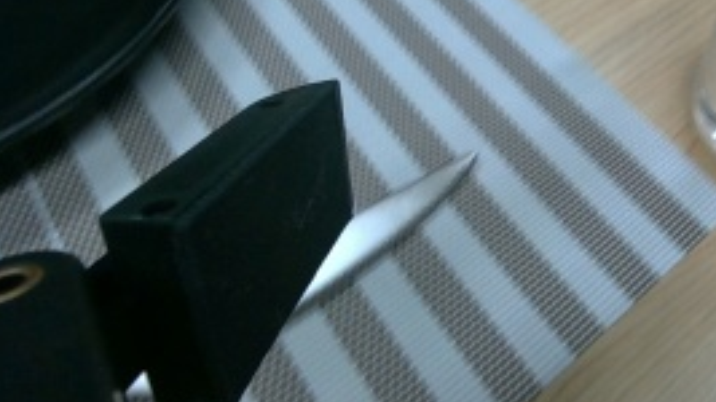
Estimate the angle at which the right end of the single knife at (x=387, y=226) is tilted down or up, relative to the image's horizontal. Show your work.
Ends: right (x=474, y=154); left (x=288, y=308)
Result: up by 40°
